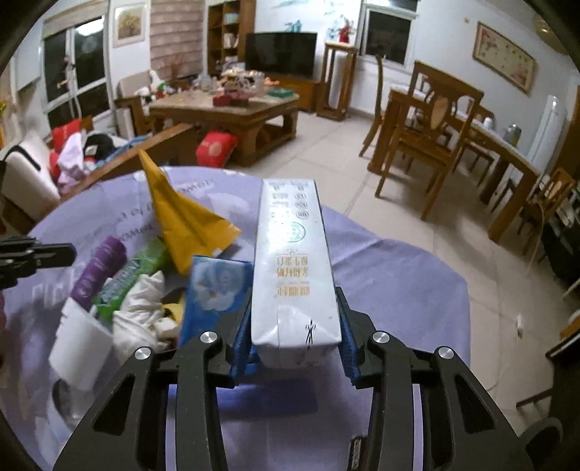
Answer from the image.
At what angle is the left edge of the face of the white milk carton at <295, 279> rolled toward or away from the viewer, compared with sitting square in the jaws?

3 degrees toward the viewer.

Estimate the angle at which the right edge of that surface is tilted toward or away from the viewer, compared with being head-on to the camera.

4 degrees away from the viewer.

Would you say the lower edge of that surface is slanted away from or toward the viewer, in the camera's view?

Toward the viewer.

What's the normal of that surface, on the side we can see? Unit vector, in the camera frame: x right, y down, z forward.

(0.05, -0.67, -0.74)

